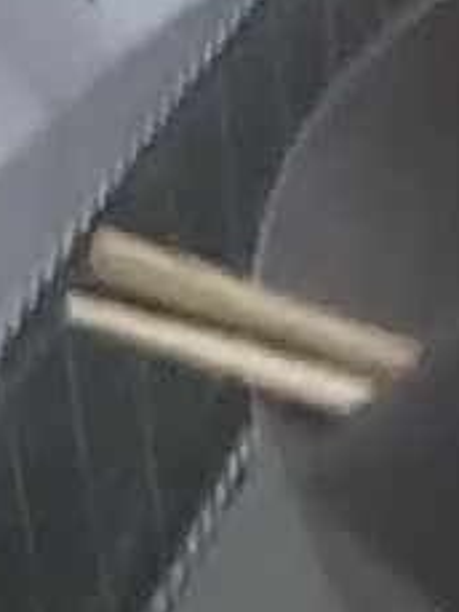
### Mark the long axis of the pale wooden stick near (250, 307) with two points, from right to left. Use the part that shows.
(415, 364) and (86, 251)

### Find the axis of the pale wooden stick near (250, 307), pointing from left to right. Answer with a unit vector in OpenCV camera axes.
(0.95, 0.32, -0.01)

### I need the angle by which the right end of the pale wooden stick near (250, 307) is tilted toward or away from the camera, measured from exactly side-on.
0°

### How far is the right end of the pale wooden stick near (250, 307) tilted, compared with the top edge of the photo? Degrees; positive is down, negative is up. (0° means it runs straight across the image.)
19

